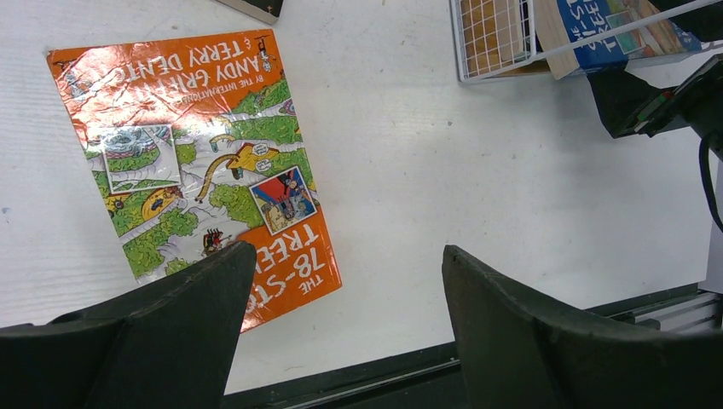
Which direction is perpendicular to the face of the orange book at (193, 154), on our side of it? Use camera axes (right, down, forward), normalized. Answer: [0.49, 0.08, -0.87]
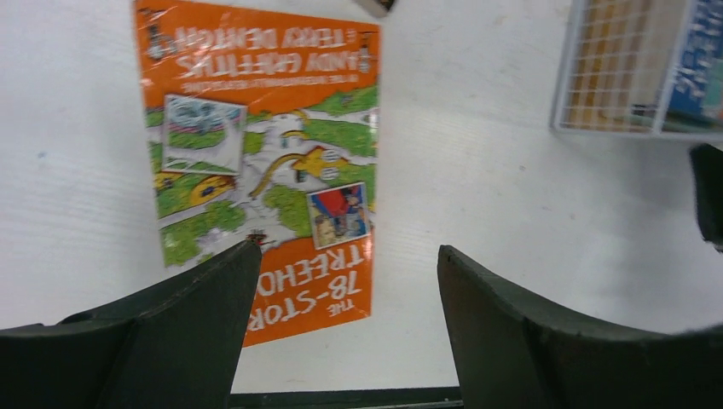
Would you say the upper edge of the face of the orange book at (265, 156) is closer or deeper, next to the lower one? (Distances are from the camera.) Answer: closer
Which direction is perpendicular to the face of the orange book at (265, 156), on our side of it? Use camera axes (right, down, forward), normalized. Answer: [0.44, 0.26, -0.86]
